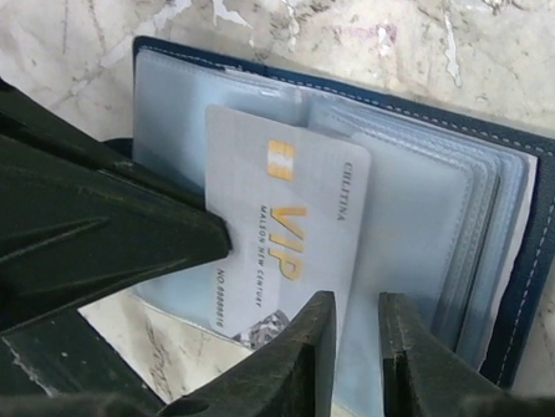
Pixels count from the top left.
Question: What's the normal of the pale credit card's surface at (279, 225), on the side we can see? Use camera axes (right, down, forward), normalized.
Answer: x=-0.59, y=0.24, z=-0.77

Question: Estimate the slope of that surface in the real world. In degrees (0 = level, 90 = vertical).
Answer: 7 deg

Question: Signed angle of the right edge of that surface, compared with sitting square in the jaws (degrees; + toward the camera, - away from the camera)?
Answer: 26

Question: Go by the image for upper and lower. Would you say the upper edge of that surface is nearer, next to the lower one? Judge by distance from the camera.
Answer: yes

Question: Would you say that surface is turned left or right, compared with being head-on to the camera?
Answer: left

